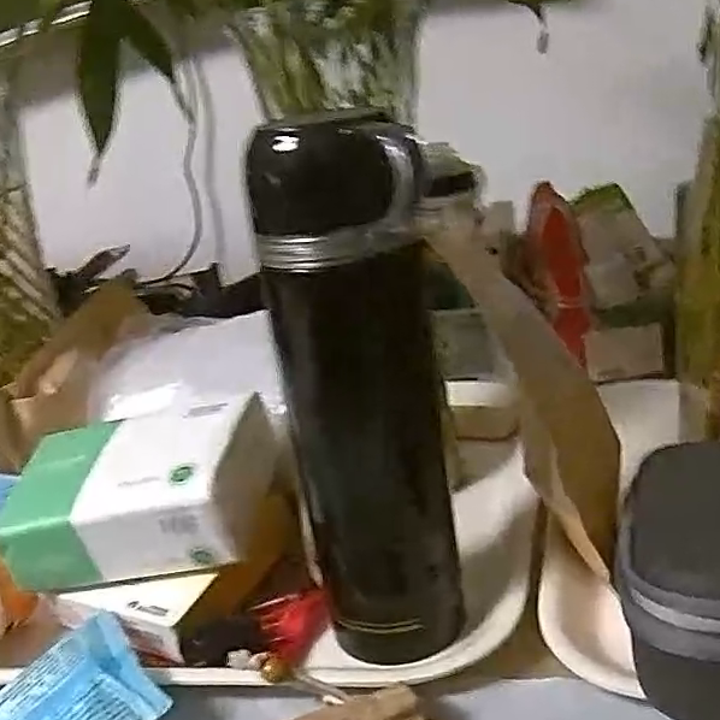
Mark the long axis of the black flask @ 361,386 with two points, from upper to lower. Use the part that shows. 329,112 and 397,664
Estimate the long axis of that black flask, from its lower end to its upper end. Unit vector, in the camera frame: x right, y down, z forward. [-0.12, -0.92, -0.37]
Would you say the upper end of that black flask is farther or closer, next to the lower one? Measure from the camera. closer
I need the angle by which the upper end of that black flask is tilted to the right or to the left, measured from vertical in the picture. 7 degrees to the left
